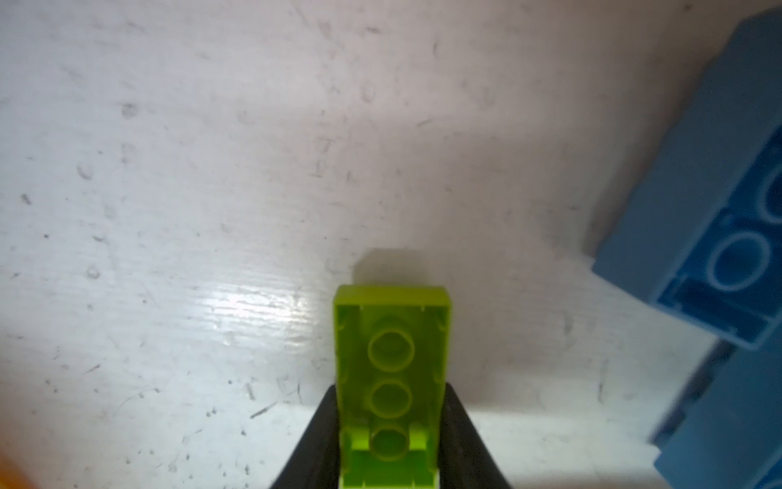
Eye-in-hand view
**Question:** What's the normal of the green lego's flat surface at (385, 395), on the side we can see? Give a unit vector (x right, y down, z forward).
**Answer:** (0.03, 0.18, -0.98)

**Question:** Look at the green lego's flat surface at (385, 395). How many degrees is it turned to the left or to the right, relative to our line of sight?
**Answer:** to the right by 1 deg

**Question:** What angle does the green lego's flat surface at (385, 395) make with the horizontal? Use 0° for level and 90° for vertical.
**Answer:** 7 deg

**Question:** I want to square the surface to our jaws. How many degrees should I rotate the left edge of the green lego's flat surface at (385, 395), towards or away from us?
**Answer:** turn it away from us by 1 deg

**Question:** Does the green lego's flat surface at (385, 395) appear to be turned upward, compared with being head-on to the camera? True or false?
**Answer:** false

